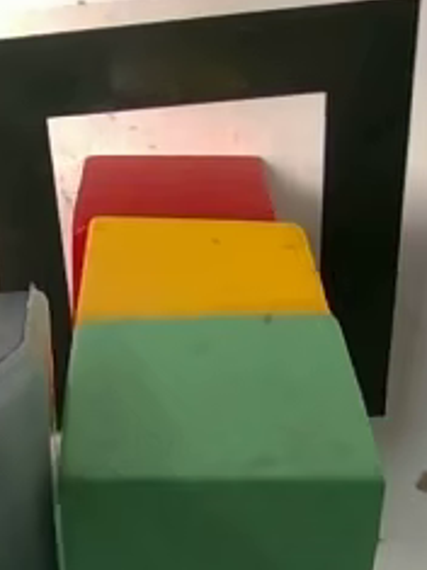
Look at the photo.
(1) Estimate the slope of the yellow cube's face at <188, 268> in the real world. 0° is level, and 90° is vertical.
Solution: 88°
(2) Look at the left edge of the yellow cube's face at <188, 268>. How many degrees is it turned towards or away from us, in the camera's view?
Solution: 3° towards
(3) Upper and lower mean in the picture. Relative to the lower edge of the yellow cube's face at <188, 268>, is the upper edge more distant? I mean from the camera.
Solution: yes
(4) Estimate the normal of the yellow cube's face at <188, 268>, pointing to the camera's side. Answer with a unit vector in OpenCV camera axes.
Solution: (0.03, -0.90, -0.44)
